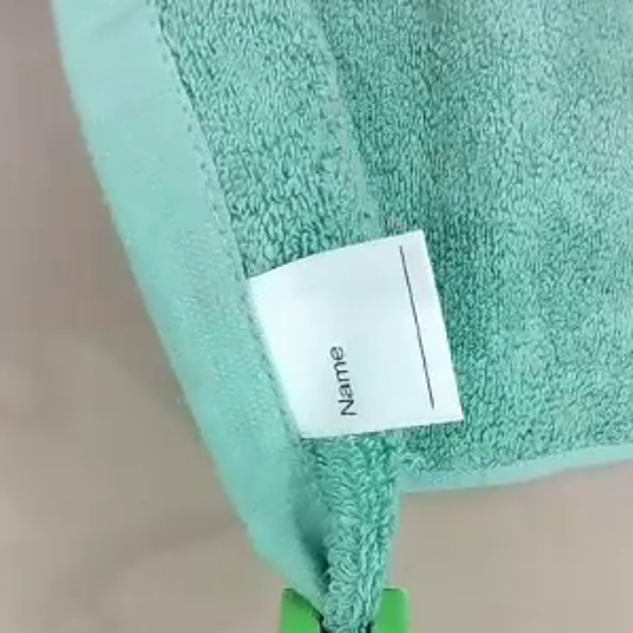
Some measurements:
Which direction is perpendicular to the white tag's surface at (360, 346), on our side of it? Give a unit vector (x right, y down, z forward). (-0.15, 0.05, -0.99)
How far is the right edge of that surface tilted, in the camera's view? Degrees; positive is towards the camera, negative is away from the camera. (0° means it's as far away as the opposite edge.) 6
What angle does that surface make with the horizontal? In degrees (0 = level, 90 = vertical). 21 degrees
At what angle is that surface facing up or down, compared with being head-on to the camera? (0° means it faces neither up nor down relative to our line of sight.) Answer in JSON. {"direction": "down", "degrees": 5}
